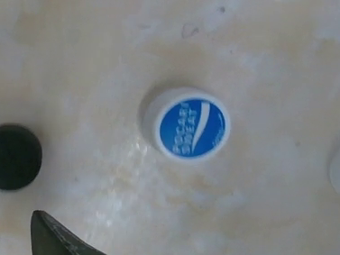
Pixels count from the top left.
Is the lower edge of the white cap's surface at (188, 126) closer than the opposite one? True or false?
false
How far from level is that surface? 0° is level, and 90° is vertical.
2°
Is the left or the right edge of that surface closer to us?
left
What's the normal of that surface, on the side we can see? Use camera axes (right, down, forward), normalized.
x=0.27, y=0.16, z=-0.95
